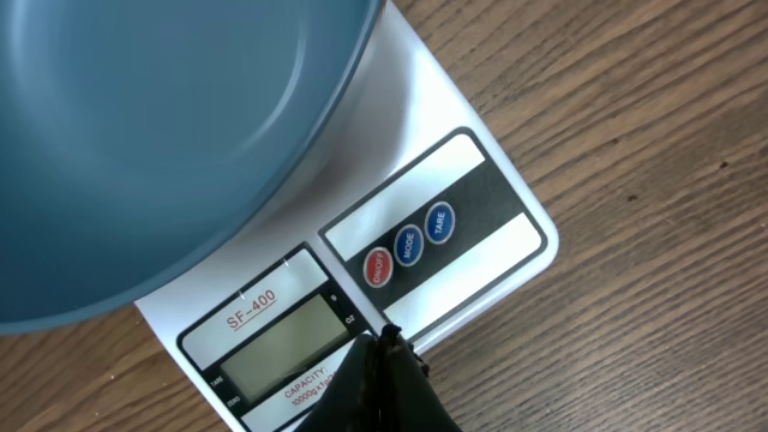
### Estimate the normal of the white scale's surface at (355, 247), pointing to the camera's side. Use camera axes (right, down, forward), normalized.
[-0.05, 0.09, -0.99]

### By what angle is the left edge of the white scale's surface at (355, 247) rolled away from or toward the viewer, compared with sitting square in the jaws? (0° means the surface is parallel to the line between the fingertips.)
3° away

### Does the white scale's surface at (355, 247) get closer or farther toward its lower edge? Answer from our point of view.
farther

